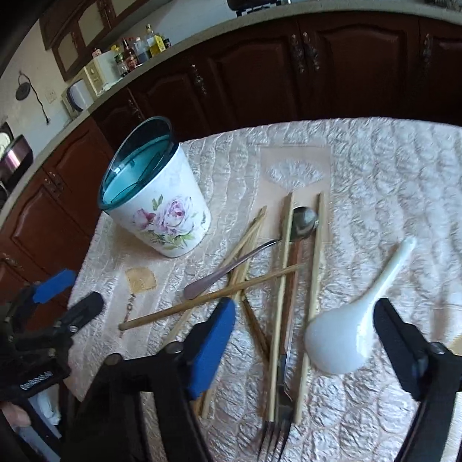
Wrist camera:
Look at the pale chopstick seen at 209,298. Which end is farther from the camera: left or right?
The left end.

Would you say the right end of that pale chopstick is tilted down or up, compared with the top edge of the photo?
Up.

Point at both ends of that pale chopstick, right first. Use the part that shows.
300,264 and 118,328

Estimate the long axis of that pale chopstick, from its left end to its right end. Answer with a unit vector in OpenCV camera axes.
[0.89, -0.36, -0.26]

